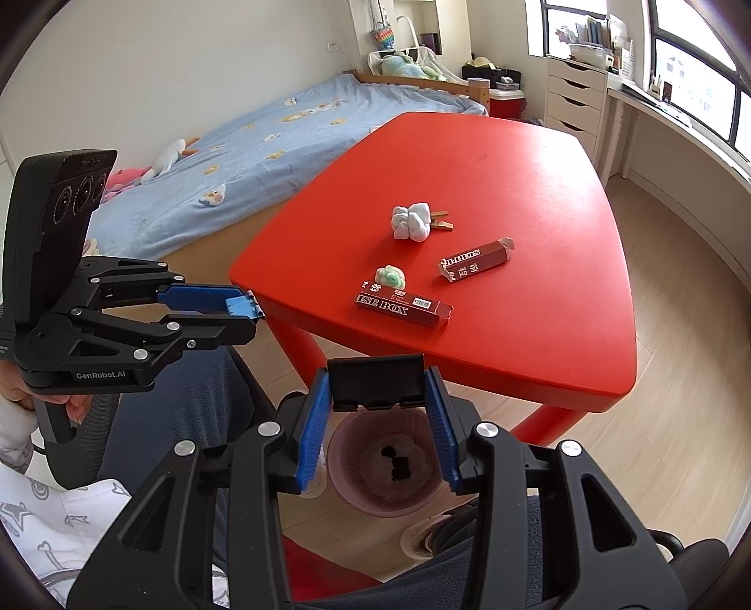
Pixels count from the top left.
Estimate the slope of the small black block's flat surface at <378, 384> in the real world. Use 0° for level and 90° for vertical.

28°

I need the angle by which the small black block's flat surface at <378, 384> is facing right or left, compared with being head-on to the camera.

left by 3°

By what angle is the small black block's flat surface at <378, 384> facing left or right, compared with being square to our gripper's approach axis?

left by 4°

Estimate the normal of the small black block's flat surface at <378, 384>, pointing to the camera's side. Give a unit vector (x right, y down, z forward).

x=-0.06, y=-0.19, z=-0.98

